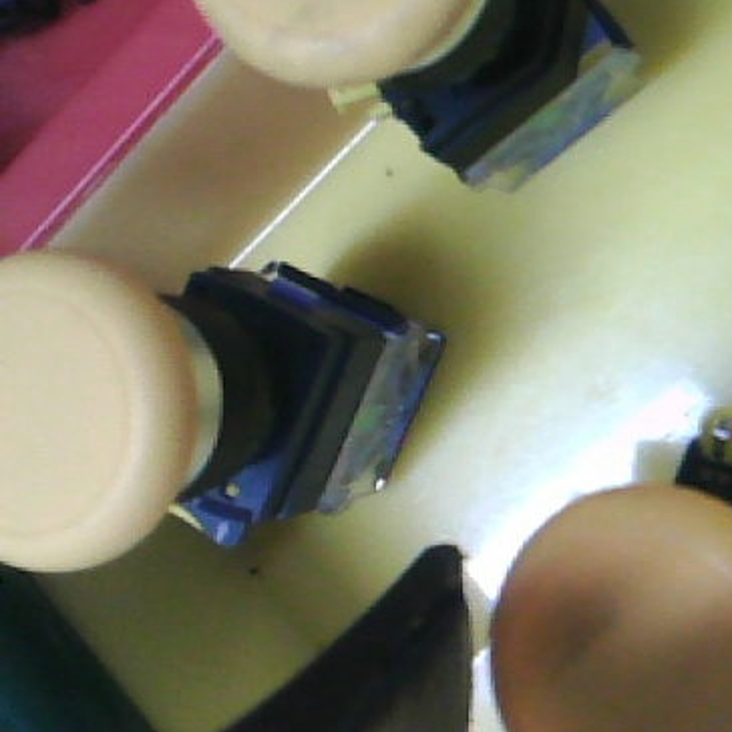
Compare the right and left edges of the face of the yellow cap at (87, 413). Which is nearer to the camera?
right
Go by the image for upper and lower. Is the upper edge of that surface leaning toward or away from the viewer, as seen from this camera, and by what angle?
toward by 4°
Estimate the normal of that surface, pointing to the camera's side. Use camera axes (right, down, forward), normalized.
(-0.44, 0.02, -0.90)
